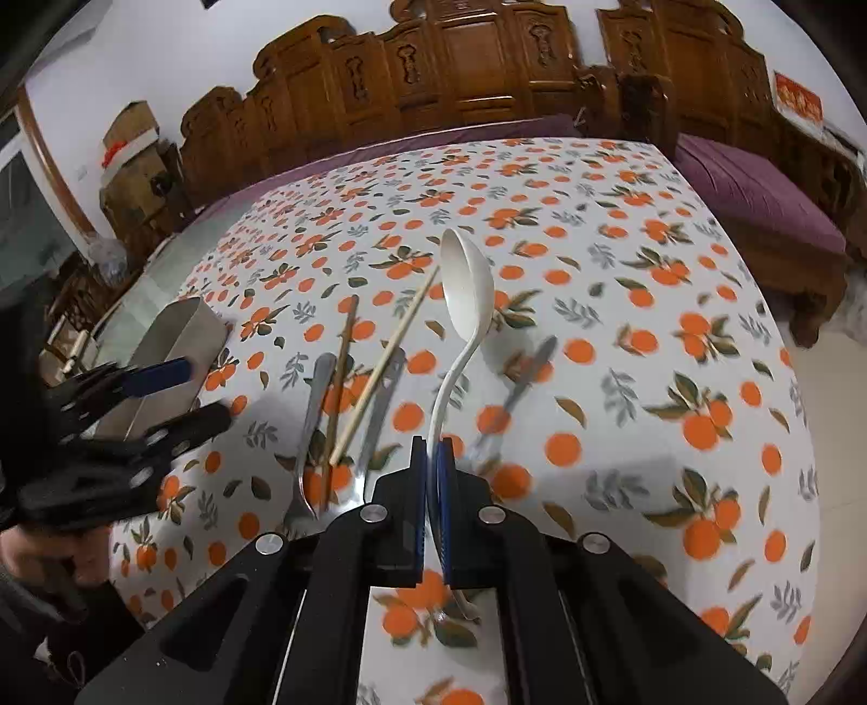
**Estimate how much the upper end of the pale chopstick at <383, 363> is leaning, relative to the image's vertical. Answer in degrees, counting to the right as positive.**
28

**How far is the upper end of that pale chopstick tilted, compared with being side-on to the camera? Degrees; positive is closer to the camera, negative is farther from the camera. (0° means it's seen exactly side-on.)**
-28

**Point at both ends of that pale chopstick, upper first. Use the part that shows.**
<437, 264> and <332, 464>

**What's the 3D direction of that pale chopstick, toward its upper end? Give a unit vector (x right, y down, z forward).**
x=0.36, y=-0.79, z=0.50

